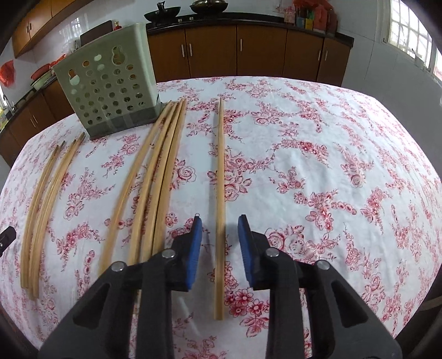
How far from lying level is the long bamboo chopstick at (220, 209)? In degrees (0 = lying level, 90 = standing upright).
1 deg.
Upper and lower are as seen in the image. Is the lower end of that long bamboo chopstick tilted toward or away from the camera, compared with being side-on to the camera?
Toward.
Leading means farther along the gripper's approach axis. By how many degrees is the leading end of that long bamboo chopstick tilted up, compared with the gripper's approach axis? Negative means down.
40
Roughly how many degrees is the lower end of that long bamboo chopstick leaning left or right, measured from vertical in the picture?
0 deg.
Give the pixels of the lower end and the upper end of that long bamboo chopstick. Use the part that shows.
(219, 319) and (221, 97)
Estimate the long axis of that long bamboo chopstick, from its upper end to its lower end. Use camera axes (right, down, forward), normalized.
x=0.00, y=0.81, z=-0.58
